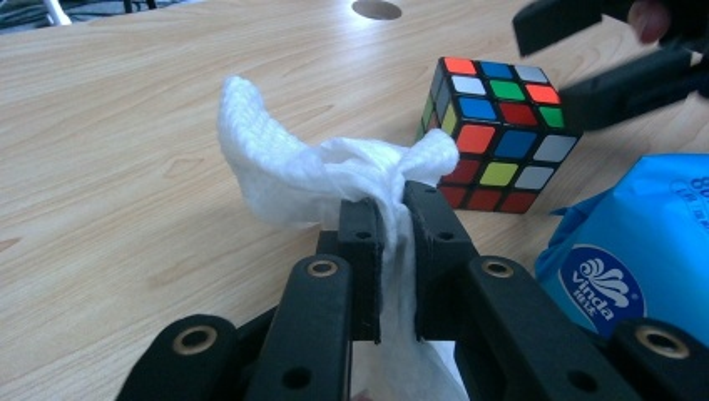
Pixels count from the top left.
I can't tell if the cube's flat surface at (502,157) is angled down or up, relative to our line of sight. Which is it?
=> down
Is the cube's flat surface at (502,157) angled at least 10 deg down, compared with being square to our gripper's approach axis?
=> yep
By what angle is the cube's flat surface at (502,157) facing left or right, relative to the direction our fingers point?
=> 0 deg
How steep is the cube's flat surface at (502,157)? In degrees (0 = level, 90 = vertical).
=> 89 deg
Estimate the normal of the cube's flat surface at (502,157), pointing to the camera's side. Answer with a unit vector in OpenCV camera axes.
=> (0.00, 0.74, -0.67)
